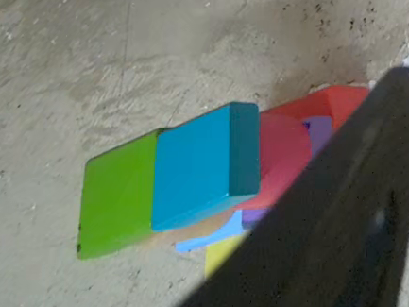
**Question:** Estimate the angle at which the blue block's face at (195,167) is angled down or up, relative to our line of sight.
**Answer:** up by 2 deg

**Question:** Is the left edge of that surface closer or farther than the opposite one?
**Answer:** farther

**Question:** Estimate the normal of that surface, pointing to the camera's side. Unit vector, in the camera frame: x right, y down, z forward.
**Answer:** x=-0.67, y=-0.04, z=-0.74

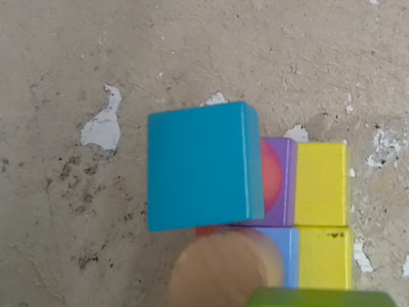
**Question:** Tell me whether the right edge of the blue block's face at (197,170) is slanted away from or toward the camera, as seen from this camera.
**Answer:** toward the camera

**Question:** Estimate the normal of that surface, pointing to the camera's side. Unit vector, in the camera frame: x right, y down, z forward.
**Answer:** x=-0.35, y=-0.13, z=-0.93

